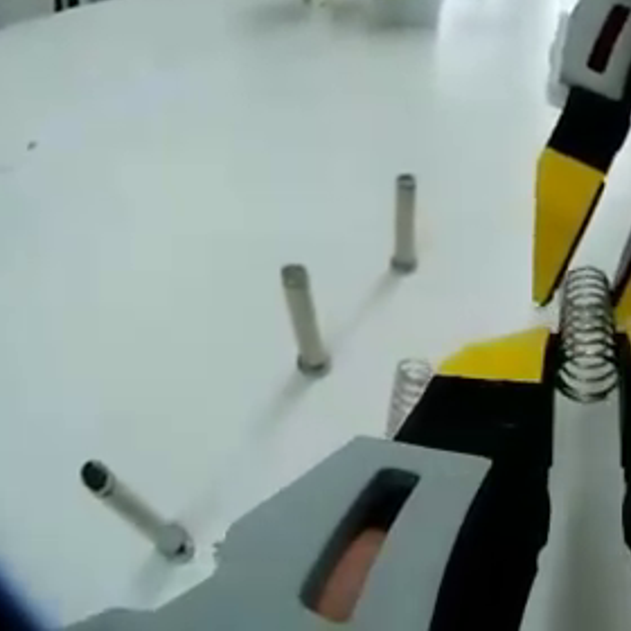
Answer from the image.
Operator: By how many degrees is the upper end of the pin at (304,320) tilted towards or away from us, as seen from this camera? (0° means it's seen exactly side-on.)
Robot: Towards by 47 degrees.
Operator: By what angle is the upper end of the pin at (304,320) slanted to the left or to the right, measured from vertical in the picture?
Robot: Left by 13 degrees.
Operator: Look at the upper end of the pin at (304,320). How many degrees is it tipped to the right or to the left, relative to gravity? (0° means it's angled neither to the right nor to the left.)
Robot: Right by 1 degree.
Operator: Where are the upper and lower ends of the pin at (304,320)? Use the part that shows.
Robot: (293,264) and (318,375)
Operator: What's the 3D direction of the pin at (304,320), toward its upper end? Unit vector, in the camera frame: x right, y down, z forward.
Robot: [-0.10, -0.68, -0.72]
